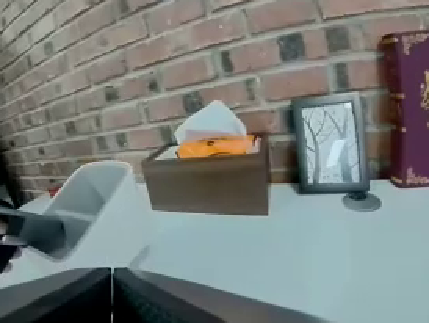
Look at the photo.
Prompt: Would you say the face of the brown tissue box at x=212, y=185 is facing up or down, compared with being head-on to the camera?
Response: down

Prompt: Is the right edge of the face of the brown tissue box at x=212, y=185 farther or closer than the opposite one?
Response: closer

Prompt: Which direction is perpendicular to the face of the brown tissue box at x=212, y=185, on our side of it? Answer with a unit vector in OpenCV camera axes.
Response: (-0.23, 0.35, -0.91)

